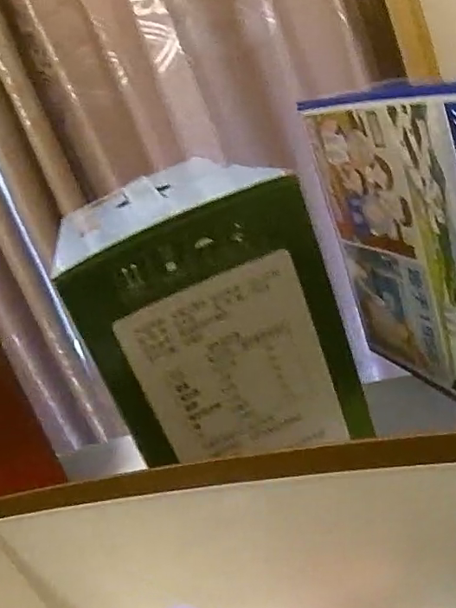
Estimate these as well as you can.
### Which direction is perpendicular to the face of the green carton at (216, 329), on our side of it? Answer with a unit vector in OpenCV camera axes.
[0.21, 0.25, -0.95]

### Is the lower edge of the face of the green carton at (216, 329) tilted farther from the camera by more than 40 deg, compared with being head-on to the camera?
Nope

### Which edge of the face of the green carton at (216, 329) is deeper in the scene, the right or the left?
Right

